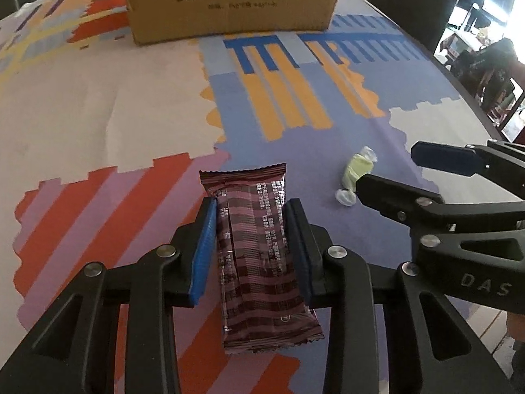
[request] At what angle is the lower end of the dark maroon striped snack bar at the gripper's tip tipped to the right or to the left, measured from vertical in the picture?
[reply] Right by 8°.
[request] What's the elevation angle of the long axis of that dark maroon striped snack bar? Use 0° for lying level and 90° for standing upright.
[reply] 3°.
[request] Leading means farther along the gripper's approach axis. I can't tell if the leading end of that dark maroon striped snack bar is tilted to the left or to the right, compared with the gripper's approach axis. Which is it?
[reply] Left.
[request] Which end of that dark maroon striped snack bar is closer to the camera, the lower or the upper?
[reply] Lower.
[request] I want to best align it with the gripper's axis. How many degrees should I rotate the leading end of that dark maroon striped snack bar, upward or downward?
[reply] Turn it down by 37°.
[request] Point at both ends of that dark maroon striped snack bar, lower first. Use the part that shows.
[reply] column 269, row 350 and column 244, row 164
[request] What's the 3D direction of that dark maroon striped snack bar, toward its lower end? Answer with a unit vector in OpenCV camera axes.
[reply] x=0.14, y=0.90, z=-0.42
